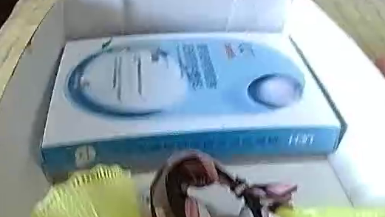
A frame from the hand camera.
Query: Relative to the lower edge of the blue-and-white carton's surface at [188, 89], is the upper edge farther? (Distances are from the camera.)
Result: Yes.
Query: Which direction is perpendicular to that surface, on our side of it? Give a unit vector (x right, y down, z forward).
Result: (0.05, -0.81, -0.58)
